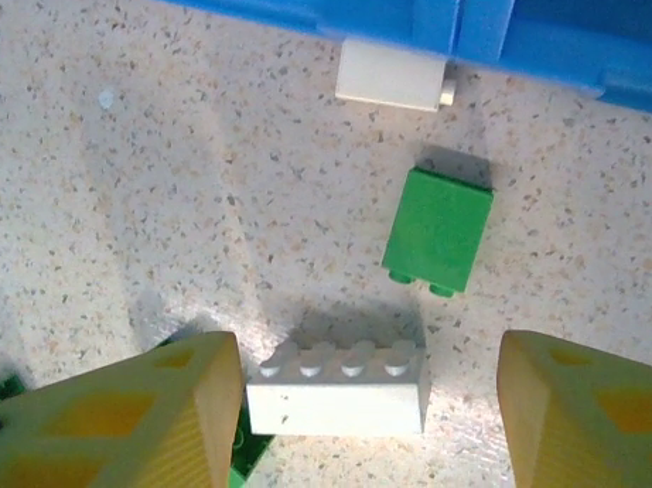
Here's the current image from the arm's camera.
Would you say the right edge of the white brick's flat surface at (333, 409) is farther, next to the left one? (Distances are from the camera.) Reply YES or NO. NO
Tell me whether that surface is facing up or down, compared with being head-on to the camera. down
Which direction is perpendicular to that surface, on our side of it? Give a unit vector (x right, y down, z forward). [-0.28, 0.21, -0.94]
